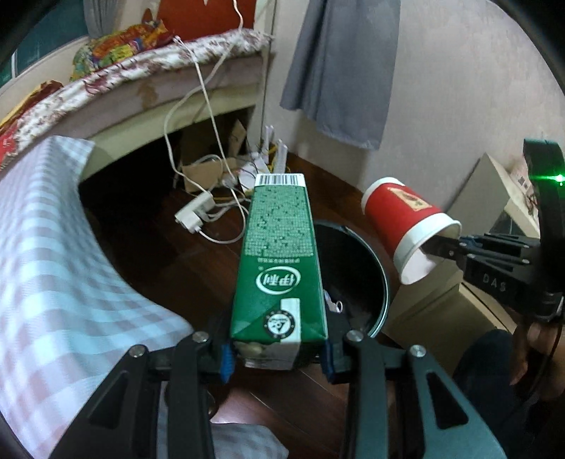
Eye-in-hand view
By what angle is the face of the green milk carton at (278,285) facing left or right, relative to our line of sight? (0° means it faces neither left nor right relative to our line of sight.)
0°.

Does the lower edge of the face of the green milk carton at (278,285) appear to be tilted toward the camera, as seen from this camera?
Yes.

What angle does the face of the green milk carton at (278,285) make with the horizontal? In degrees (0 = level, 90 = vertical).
9°.

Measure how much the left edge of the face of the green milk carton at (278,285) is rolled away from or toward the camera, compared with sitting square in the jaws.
Away from the camera by 2°.

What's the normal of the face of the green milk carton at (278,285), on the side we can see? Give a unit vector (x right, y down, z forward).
x=0.01, y=-0.72, z=-0.70

